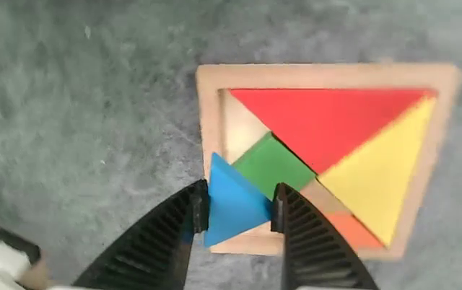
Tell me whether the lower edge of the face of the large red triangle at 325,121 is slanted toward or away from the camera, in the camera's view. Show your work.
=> Normal (right, down, forward): [-0.04, 0.45, -0.89]
Result: Away
